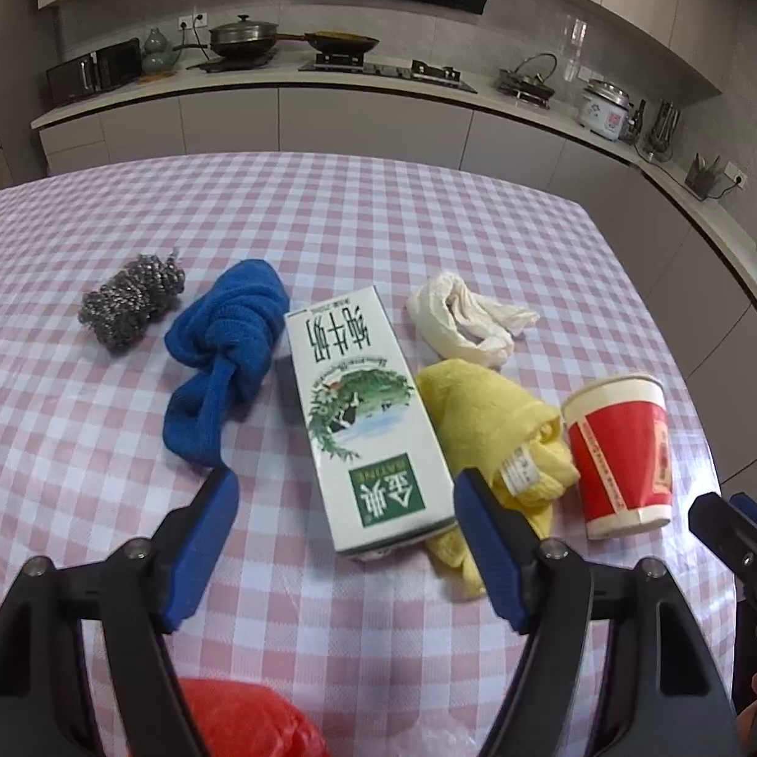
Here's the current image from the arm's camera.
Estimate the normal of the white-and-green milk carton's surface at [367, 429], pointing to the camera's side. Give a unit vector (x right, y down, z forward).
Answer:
x=-0.11, y=-0.51, z=-0.86
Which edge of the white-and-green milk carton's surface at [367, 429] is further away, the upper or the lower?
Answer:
upper
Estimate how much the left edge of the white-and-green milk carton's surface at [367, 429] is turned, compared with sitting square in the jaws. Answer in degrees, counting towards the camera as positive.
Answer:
-12
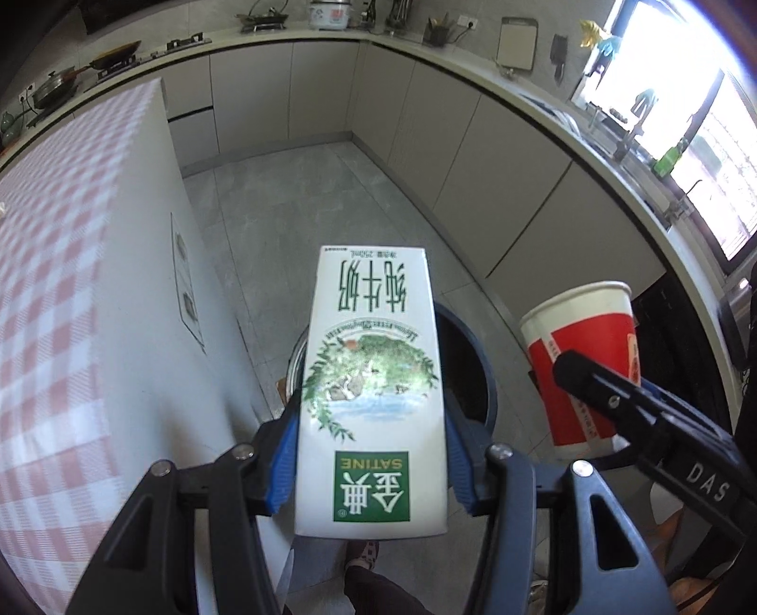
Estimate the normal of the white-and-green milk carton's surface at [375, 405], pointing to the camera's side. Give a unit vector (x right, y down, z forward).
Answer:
x=0.06, y=-0.53, z=-0.85
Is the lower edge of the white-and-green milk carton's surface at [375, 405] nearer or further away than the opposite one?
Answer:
nearer
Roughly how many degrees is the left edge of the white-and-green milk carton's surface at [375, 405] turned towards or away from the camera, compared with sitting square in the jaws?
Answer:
towards by 1 deg
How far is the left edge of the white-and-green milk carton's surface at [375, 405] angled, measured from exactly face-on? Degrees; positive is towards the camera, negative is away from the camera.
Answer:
3
